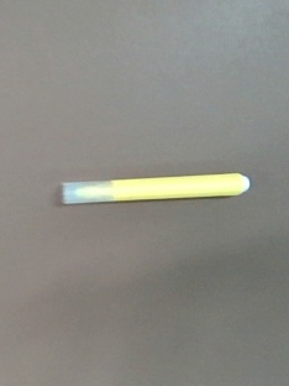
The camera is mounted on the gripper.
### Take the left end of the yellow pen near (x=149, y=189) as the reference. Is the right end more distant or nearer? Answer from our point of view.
more distant

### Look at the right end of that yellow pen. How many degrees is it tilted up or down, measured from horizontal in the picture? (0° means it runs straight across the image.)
up by 3°

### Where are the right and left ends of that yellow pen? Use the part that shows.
(x=250, y=184) and (x=59, y=194)

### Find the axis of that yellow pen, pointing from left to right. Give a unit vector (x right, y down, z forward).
(0.96, -0.04, 0.27)

